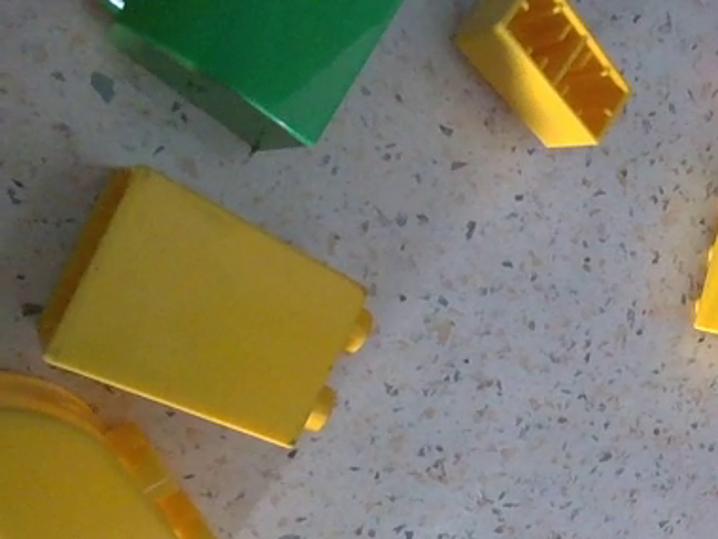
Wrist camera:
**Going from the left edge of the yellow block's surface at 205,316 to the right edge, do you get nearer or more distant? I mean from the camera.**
More distant

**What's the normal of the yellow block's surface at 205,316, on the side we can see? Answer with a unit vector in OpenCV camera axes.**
(0.35, 0.08, -0.94)

